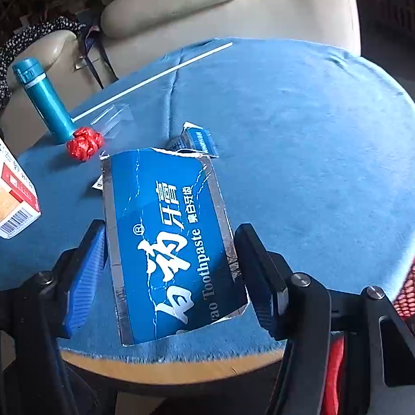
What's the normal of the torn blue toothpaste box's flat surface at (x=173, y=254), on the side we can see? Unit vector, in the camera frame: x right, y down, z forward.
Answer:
(0.23, -0.43, -0.87)
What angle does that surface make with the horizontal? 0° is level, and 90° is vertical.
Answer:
31°
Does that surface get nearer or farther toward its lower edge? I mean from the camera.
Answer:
nearer
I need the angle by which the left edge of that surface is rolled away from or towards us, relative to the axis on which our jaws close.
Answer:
6° towards
